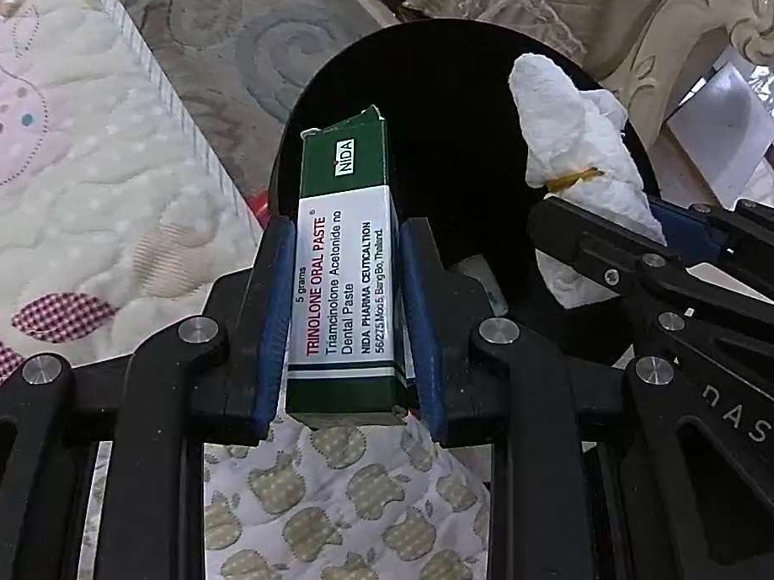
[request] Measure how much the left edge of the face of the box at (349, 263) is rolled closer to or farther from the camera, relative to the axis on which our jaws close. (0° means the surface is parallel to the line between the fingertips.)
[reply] 17° farther from the camera
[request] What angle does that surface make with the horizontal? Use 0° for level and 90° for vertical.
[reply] 29°
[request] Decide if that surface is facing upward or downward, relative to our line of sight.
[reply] Upward
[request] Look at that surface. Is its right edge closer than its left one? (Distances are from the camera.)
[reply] Yes
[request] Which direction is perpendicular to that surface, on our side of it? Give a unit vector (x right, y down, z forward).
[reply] [-0.22, -0.37, -0.90]
